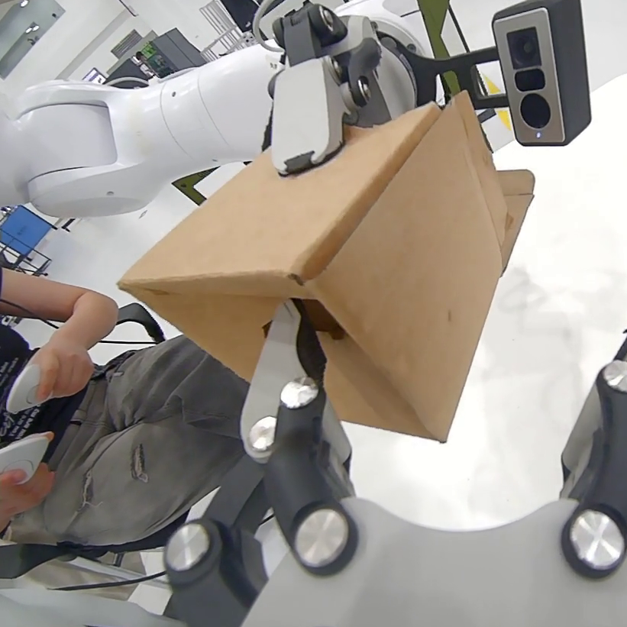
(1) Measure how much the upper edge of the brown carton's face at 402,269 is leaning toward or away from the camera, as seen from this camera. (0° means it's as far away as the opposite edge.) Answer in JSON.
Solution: {"direction": "toward", "degrees": 2}
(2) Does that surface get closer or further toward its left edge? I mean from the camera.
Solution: Closer.
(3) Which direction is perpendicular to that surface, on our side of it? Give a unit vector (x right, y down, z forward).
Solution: x=0.64, y=0.09, z=-0.77
